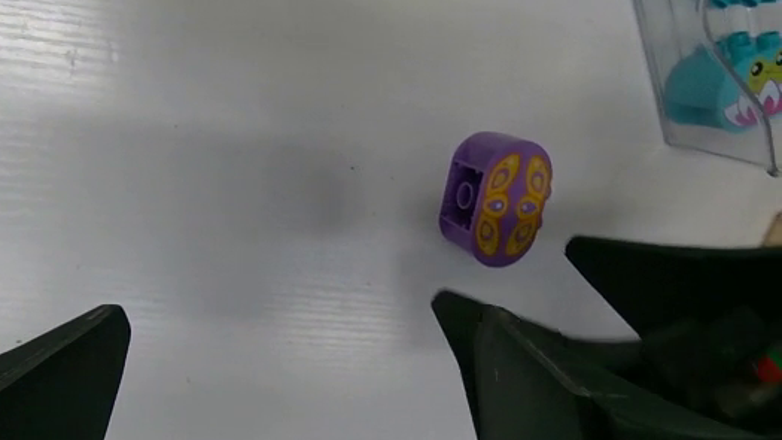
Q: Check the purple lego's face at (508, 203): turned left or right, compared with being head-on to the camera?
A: Right
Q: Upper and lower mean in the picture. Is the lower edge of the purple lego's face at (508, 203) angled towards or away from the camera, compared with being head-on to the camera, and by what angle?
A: 17 degrees away
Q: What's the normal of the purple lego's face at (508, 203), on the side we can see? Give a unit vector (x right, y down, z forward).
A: (0.39, 0.27, -0.88)
